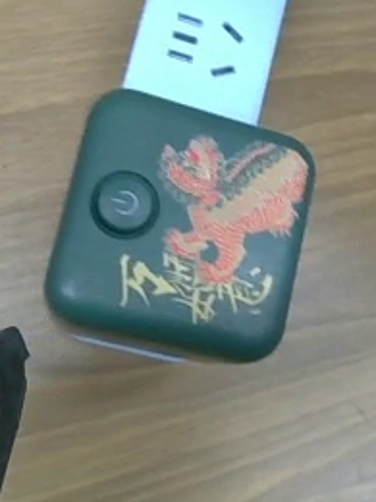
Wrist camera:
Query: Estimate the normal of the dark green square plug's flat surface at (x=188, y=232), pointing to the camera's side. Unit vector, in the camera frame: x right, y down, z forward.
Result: x=0.18, y=-0.13, z=-0.97
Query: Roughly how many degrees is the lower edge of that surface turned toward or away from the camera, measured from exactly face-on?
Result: 9 degrees toward the camera
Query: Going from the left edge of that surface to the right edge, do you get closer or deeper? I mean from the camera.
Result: deeper
